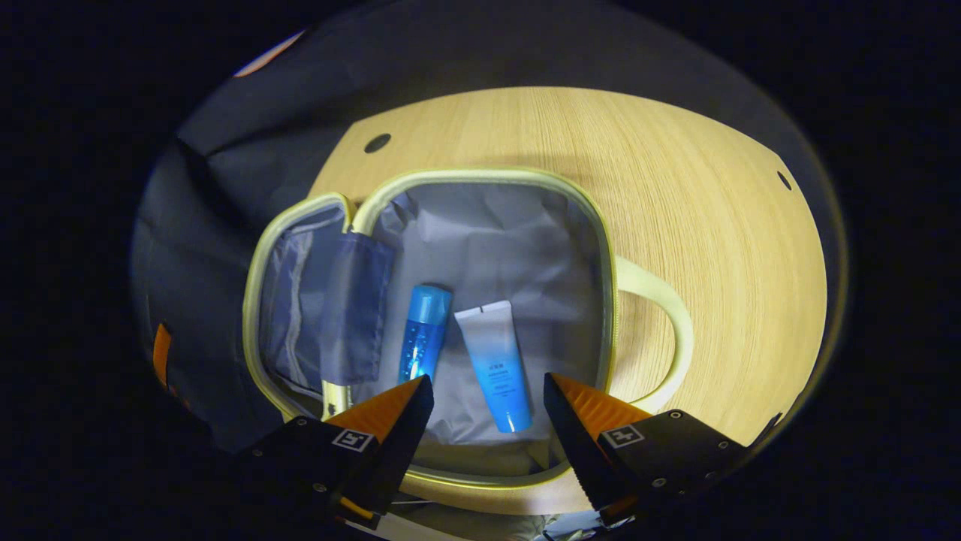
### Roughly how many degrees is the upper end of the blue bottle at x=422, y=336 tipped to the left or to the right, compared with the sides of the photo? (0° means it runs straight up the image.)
10° to the right

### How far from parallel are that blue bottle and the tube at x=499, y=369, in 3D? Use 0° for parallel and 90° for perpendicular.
27°

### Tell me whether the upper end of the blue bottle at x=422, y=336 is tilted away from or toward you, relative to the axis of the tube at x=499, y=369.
Toward me

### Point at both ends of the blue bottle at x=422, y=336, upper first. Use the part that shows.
x=432, y=286 and x=414, y=386

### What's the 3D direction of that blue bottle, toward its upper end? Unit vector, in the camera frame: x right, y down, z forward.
x=0.19, y=-0.98, z=0.11

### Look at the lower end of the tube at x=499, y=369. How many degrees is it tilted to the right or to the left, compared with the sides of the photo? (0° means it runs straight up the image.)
16° to the right

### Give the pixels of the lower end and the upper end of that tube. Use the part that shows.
x=517, y=431 and x=481, y=305

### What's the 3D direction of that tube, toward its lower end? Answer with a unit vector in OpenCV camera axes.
x=0.23, y=0.92, z=-0.33

